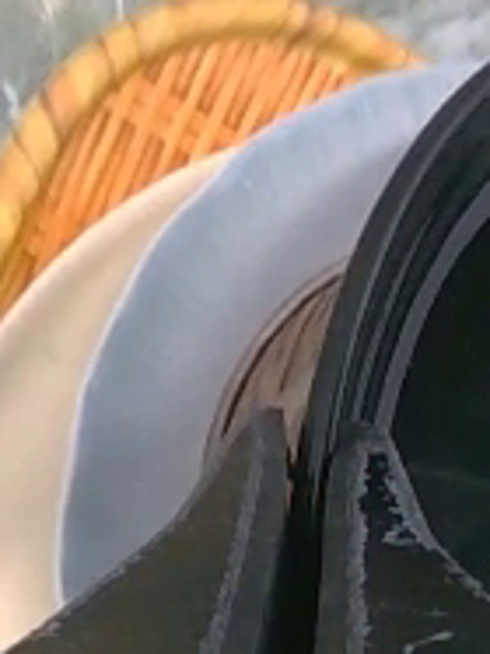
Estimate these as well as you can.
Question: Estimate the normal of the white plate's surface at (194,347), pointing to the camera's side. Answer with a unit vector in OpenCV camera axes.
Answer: (0.43, -0.14, -0.89)

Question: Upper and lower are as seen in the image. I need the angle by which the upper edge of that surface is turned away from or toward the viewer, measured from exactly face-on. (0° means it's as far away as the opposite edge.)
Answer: 8 degrees away

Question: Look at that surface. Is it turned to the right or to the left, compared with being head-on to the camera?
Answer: right

